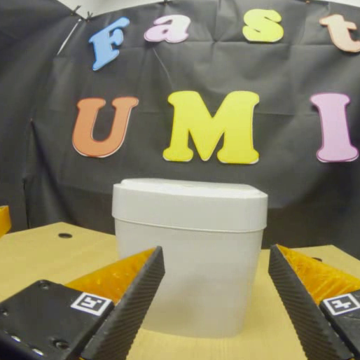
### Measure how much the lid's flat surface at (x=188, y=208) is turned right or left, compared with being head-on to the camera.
8° left

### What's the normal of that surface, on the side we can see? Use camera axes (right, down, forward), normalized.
x=-0.17, y=0.04, z=-0.98

